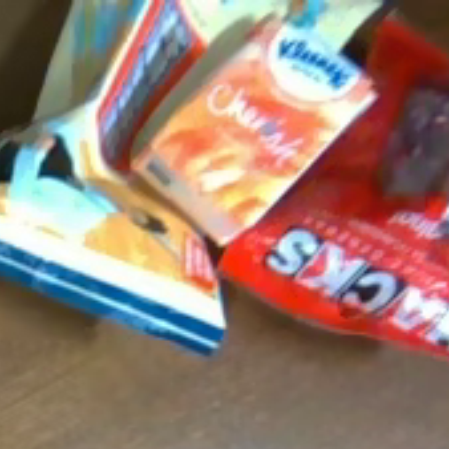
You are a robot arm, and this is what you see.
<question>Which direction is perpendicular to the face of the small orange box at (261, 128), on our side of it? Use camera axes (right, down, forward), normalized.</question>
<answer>[0.37, -0.25, -0.89]</answer>
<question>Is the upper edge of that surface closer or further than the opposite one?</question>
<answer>Further.</answer>
